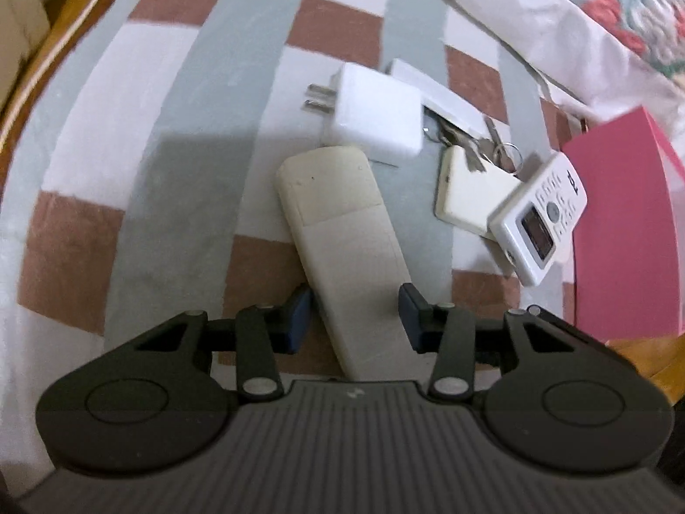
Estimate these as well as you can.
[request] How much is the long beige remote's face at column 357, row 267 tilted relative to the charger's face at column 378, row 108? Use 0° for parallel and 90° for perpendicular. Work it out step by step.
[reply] Normal (right, down, forward): (0.25, -0.11, -0.96)
Other normal: (0.35, -0.11, -0.93)
Result: 6°.
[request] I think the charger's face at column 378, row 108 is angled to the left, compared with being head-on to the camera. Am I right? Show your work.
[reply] Normal (right, down, forward): (0.35, -0.11, -0.93)
Result: No.
